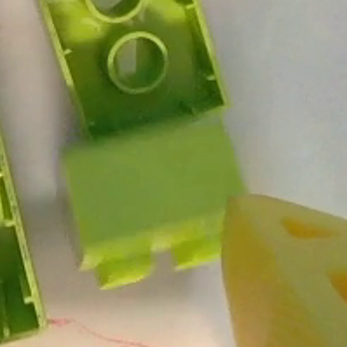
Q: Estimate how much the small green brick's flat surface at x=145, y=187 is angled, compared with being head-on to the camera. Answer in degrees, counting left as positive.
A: -2
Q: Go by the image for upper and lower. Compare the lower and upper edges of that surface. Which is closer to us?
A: lower
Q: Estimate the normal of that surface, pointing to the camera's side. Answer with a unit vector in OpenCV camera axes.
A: (0.07, -0.32, -0.94)
